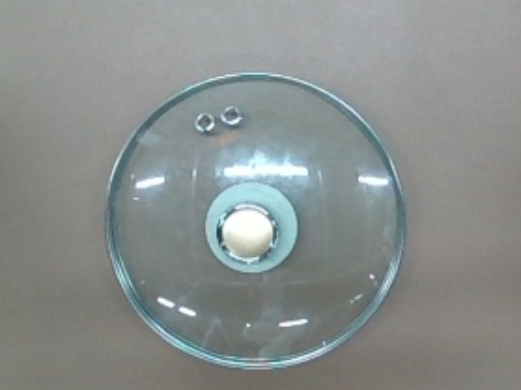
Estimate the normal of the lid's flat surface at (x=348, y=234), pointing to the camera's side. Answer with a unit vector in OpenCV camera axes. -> (-0.07, 0.11, -0.99)
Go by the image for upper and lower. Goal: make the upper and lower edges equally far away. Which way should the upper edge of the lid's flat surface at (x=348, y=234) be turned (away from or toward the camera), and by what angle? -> Turn it away from the camera by 10°
